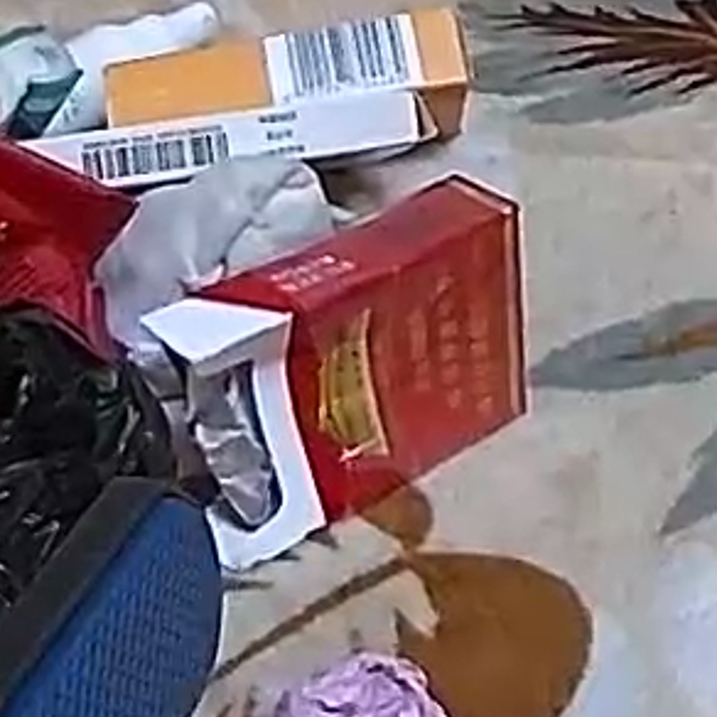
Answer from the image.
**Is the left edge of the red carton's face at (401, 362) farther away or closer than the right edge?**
Closer.

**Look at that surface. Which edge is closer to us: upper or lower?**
Upper.

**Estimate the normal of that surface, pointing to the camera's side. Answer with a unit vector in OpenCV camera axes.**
[0.59, 0.34, -0.73]

